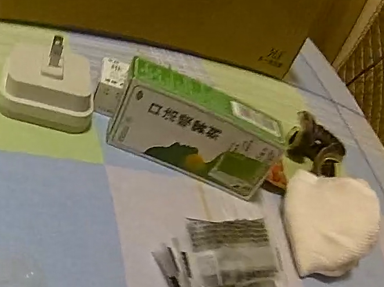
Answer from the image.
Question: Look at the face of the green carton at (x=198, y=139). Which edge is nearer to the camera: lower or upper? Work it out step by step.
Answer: Normal (right, down, forward): x=0.02, y=0.63, z=-0.78
Result: The upper edge.

